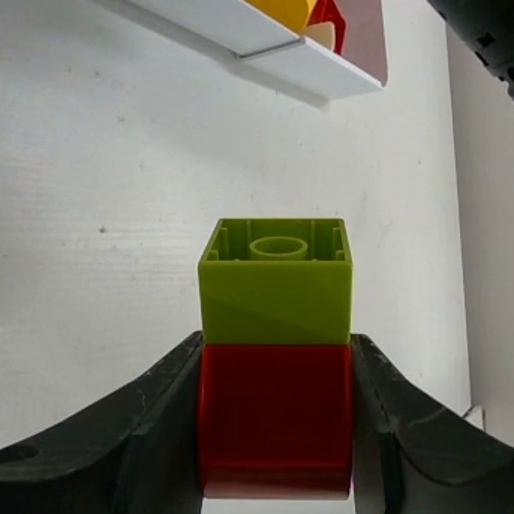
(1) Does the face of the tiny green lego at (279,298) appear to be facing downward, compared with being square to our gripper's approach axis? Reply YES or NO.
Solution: NO
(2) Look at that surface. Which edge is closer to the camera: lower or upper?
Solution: Upper
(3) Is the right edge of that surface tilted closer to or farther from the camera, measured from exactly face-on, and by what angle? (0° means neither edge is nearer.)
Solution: 2° closer
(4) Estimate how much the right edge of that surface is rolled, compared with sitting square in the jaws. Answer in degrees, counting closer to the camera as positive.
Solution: -2
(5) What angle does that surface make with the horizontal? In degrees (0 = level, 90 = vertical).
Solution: 64°
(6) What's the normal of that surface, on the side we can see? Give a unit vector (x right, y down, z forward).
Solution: x=-0.06, y=0.30, z=-0.95
